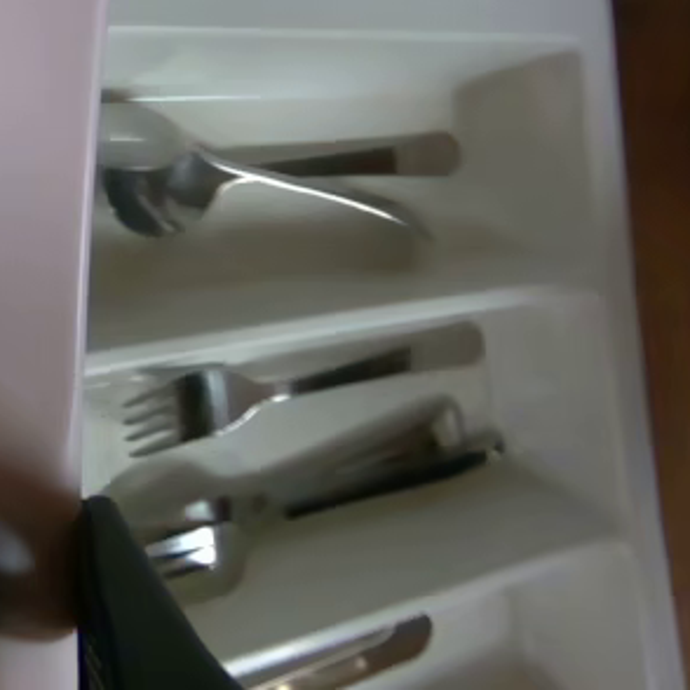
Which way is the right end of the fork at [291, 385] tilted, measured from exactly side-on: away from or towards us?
away from us
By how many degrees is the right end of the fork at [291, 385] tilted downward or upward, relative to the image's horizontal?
13° upward
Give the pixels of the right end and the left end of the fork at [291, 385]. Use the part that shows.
[482, 341] and [121, 424]
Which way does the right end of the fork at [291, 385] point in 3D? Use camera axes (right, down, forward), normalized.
x=0.72, y=-0.18, z=0.67
